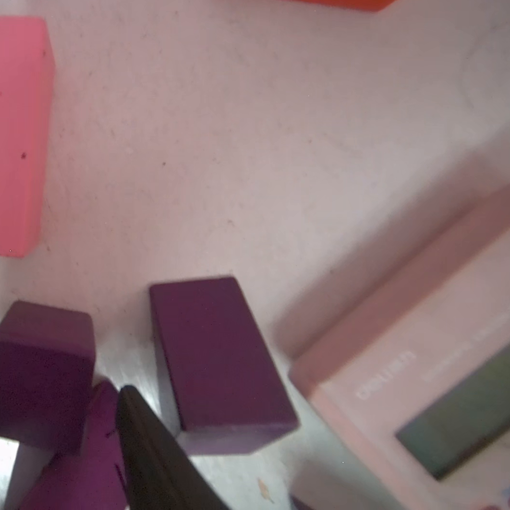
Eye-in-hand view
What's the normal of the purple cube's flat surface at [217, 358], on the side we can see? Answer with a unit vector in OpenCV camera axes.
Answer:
[0.29, -0.59, -0.75]
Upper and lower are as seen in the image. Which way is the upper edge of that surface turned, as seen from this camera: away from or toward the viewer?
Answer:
away
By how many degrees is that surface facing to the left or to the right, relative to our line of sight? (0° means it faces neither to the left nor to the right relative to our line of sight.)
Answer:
16 degrees right
